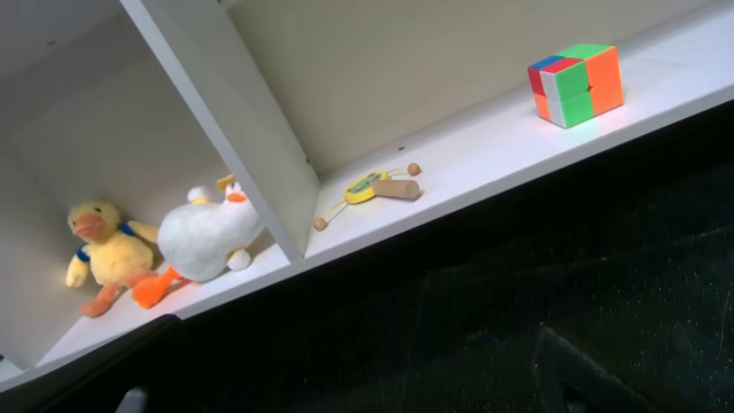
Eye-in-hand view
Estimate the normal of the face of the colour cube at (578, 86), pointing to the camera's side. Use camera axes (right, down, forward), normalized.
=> x=0.02, y=0.46, z=-0.89
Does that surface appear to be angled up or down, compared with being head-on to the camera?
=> Down
